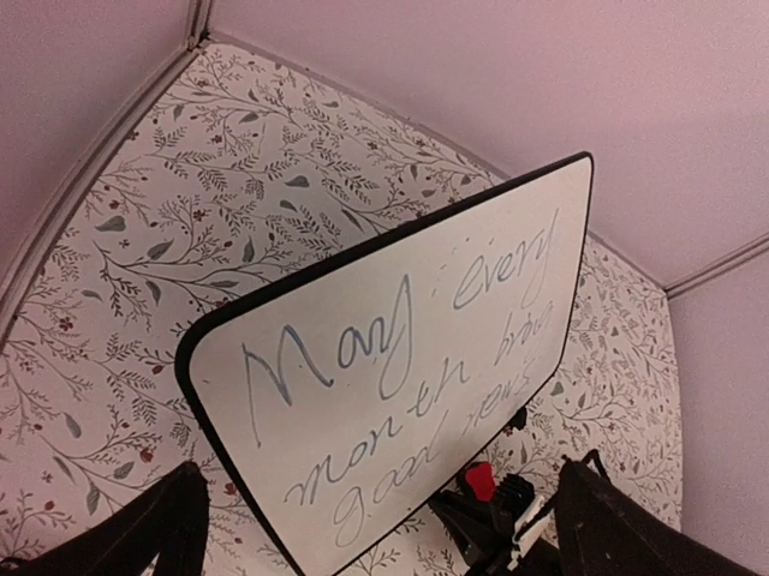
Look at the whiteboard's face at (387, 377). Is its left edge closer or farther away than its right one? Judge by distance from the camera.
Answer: Closer.
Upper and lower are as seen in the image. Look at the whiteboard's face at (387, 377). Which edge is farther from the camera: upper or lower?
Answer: Lower.
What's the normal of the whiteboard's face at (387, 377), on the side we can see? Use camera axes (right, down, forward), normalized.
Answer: [0.67, 0.32, -0.66]
